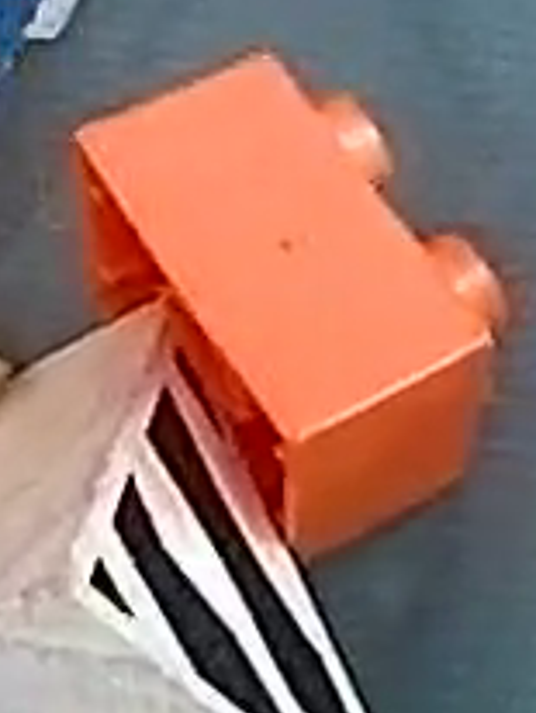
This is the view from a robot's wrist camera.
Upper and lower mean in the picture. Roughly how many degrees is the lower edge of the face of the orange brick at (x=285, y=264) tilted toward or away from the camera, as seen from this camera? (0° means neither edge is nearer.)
Toward by 26°
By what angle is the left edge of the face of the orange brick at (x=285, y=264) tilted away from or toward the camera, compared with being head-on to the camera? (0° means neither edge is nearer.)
Toward by 3°
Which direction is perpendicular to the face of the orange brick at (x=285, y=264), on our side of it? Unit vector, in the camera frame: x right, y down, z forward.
(0.04, -0.39, -0.92)
